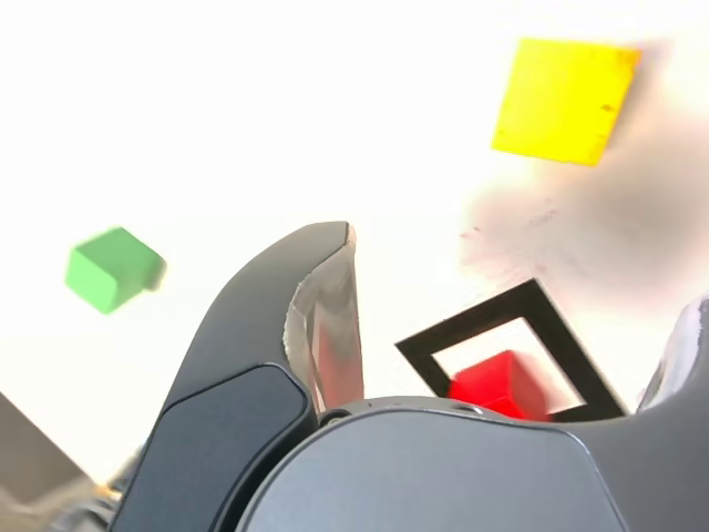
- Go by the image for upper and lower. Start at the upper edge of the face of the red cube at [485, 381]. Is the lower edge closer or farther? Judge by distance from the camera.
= Closer
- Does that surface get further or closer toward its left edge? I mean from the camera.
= Further
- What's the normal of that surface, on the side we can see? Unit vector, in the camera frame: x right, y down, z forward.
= (-0.65, -0.74, -0.16)
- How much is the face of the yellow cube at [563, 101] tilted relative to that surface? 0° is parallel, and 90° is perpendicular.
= 89 degrees
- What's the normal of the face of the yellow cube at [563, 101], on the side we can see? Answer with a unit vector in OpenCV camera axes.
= (-0.29, 0.45, -0.84)
